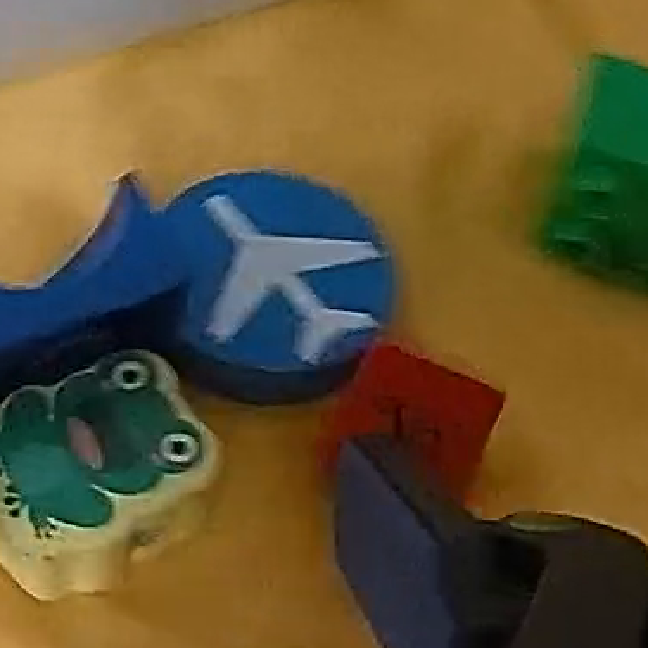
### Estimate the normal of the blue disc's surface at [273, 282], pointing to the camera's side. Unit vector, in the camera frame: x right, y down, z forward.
(0.15, -0.56, -0.81)

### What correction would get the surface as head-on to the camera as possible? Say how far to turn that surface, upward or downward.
Turn it 36 deg down.

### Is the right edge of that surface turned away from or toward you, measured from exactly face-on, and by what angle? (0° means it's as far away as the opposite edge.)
8 deg away.

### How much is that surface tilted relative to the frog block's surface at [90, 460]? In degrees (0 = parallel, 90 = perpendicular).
1 deg.

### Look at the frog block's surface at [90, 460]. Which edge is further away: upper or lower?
Upper.

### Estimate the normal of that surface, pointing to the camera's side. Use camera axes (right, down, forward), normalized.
(0.15, -0.56, -0.82)

